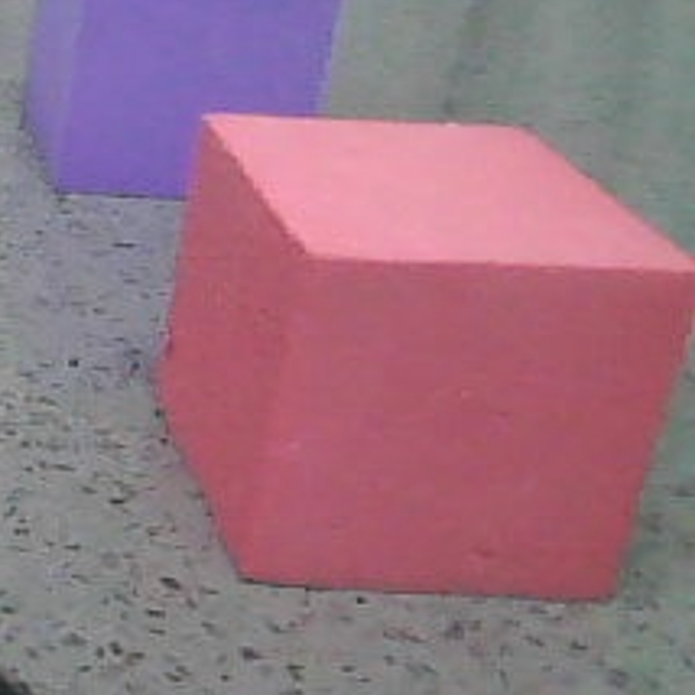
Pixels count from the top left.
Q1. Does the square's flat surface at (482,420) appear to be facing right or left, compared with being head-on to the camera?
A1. right

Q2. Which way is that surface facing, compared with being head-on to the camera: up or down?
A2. down

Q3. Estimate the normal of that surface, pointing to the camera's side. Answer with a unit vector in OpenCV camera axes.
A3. (0.31, 0.47, -0.83)

